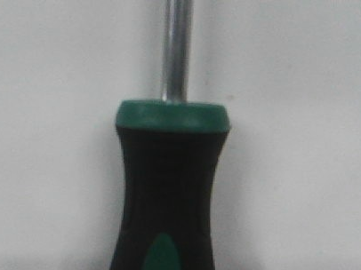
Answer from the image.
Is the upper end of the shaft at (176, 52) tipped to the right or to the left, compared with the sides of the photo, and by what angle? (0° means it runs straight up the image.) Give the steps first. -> Ends: upper (178, 0); lower (174, 101)
Result: right by 2 deg
